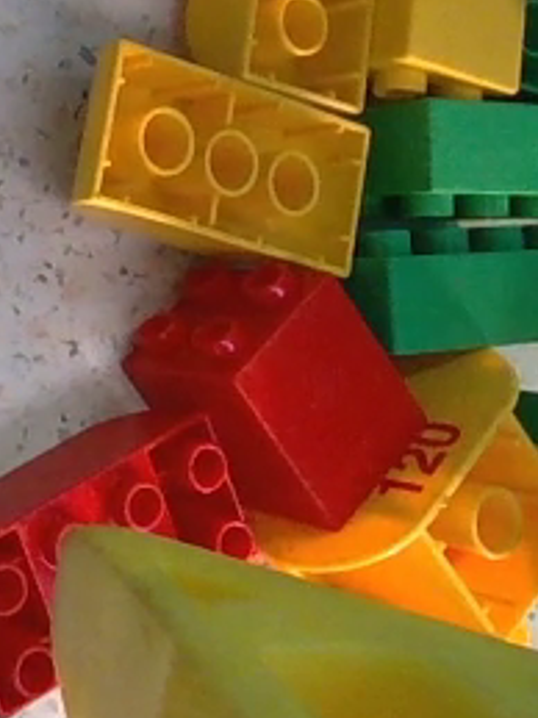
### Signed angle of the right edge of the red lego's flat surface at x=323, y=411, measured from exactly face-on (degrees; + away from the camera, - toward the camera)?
47

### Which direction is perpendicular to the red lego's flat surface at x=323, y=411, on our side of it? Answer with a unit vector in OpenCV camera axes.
(0.70, 0.06, -0.71)

